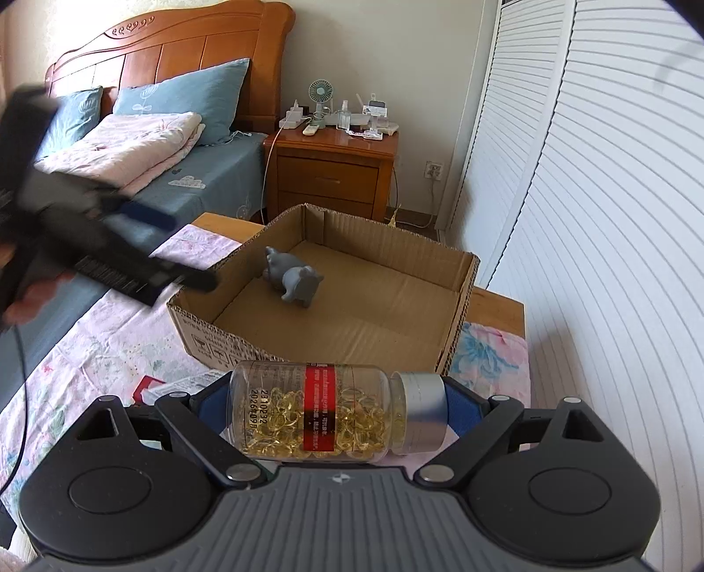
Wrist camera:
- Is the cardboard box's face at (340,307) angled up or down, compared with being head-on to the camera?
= Up.
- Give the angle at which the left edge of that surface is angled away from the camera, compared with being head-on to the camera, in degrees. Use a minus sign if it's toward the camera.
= -6
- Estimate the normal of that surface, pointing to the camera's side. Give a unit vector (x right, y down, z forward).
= (0.10, -0.77, -0.63)
